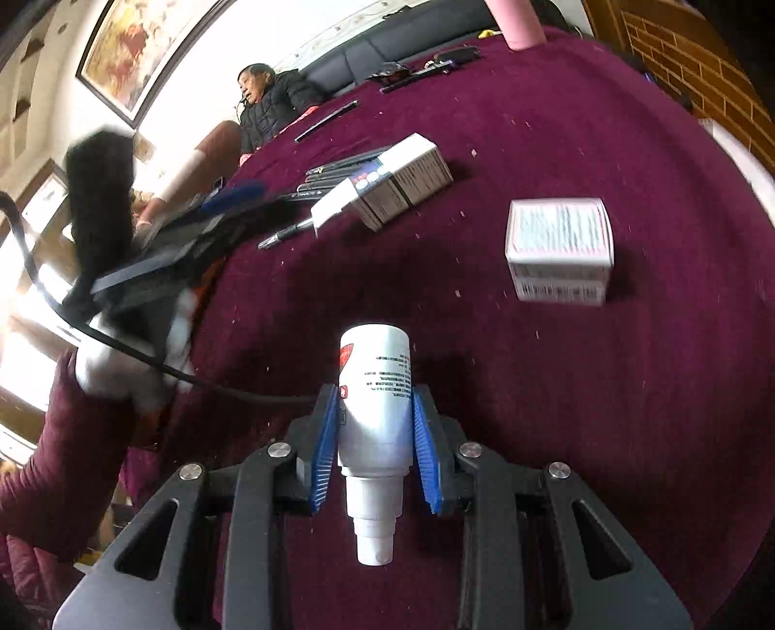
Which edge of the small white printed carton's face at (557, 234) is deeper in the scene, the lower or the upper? Upper
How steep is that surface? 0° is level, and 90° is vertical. 3°
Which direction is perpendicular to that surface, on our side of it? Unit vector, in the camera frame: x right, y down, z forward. x=-0.51, y=-0.41, z=-0.76
